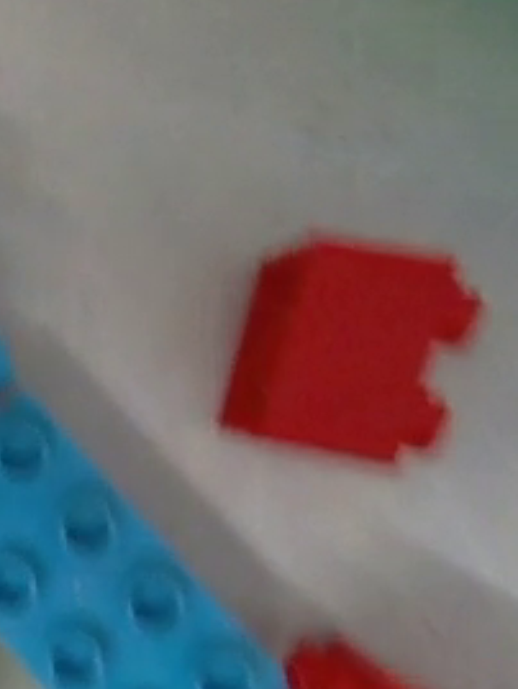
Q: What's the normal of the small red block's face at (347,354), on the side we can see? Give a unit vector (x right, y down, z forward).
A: (0.23, 0.00, -0.97)
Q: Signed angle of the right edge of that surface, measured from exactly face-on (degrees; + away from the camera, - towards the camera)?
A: 17
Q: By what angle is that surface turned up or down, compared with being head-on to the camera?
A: Down by 1°.
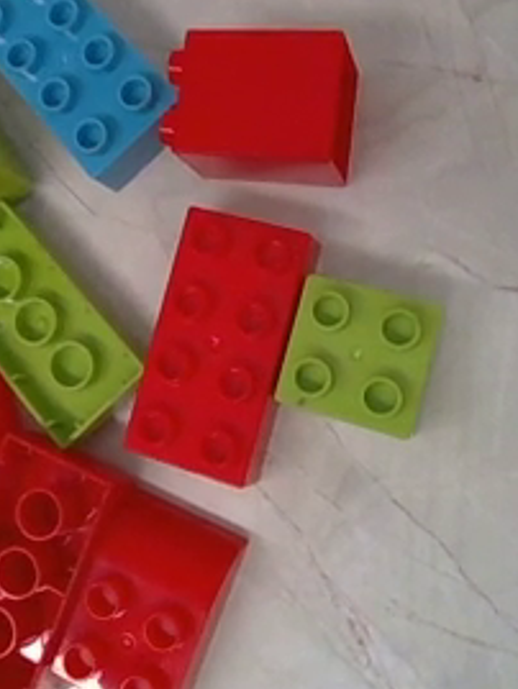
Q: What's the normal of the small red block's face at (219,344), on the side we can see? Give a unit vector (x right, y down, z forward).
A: (-0.20, -0.05, -0.98)
